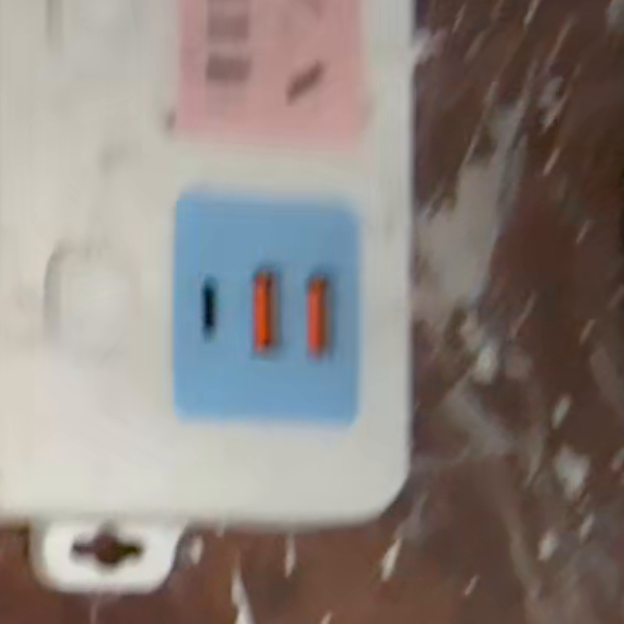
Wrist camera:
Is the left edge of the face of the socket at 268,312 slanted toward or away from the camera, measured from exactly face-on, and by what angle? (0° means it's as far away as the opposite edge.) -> 42 deg toward.
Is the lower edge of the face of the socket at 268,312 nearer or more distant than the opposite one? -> Nearer.
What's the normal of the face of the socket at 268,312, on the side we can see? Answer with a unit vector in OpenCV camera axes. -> x=0.68, y=-0.19, z=-0.71
